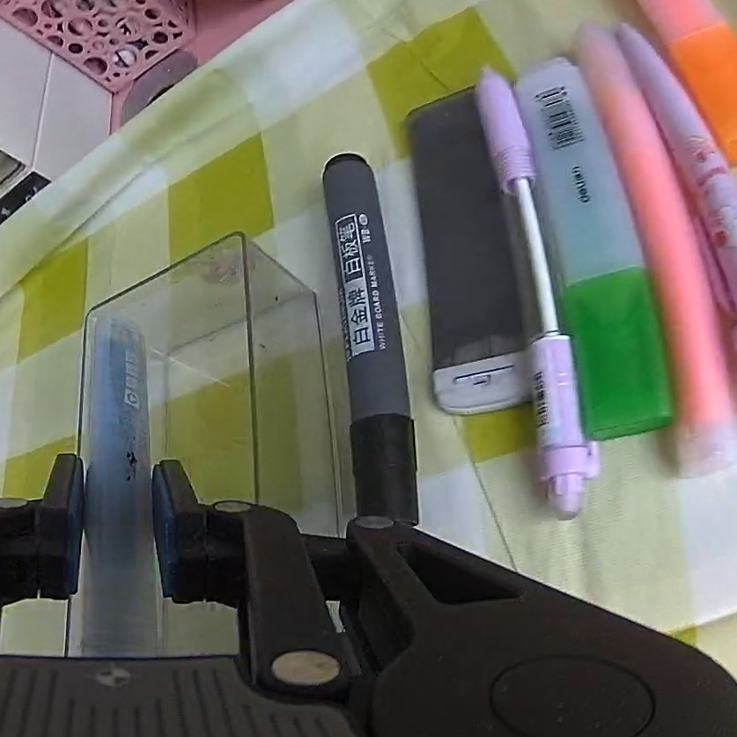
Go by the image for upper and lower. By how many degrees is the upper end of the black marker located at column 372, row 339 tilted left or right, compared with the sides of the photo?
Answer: 7° left
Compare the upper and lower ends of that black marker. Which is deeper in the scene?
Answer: Upper
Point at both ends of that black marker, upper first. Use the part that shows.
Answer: column 343, row 154 and column 387, row 526
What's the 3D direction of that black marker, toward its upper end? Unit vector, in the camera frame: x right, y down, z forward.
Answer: (-0.10, -0.91, 0.40)
